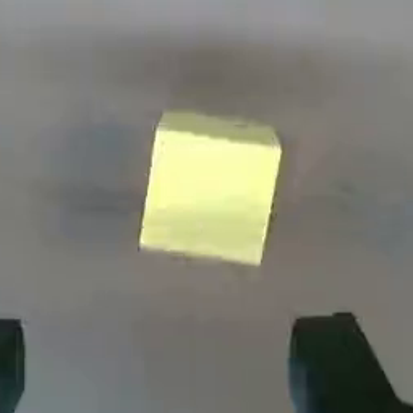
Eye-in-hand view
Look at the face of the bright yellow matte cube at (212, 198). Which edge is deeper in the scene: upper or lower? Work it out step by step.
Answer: Normal (right, down, forward): [-0.03, 0.28, -0.96]
Result: the lower edge
